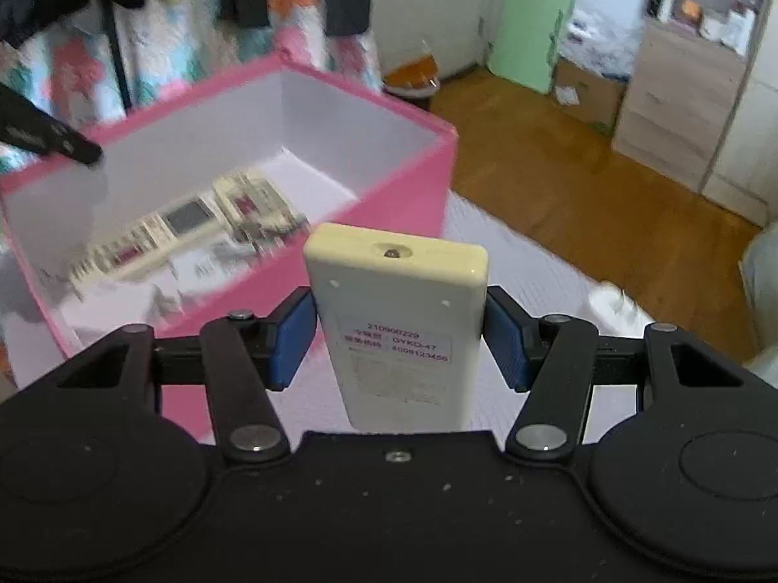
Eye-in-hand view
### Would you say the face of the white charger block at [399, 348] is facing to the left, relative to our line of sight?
Yes.

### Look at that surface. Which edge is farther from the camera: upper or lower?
Lower.

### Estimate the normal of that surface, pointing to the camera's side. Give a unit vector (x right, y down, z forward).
x=-0.27, y=0.64, z=-0.72

